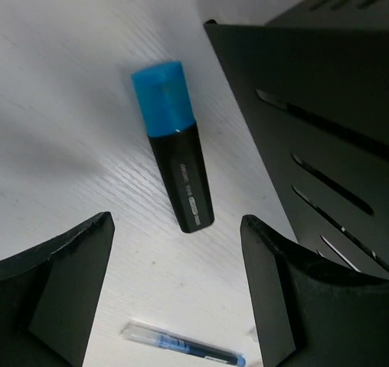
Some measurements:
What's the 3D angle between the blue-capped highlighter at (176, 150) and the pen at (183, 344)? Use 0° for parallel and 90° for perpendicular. 38 degrees
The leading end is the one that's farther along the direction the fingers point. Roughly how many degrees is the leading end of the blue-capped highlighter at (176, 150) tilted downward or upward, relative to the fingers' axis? Up by 73 degrees
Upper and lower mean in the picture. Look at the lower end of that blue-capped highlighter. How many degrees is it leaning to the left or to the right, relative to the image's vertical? Right by 14 degrees
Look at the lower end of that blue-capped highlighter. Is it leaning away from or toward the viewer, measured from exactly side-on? Away
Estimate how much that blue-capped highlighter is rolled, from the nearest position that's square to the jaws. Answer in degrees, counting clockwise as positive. -12
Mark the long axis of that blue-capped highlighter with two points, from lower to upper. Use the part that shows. (196, 231) and (154, 65)
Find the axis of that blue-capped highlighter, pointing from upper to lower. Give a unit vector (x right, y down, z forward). x=0.19, y=0.82, z=0.54
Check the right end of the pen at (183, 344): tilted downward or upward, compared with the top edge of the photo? Down
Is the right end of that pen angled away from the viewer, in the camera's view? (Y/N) Y
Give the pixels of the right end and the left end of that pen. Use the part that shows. (246, 360) and (122, 328)
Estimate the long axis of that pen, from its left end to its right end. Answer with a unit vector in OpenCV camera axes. x=0.74, y=0.46, z=0.50
